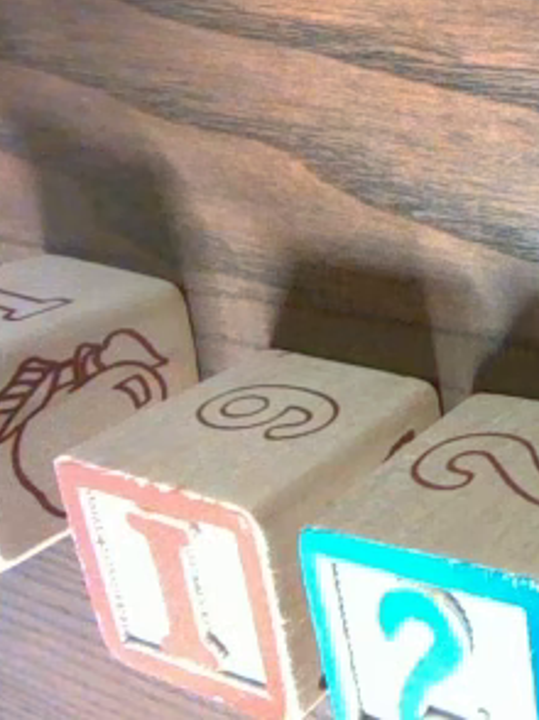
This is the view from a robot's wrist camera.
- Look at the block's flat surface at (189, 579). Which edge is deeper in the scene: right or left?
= The left edge.
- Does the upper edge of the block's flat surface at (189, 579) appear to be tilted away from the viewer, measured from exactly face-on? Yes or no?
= No.
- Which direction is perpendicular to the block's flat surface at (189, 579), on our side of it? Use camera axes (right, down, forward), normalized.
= [-0.70, 0.37, -0.61]
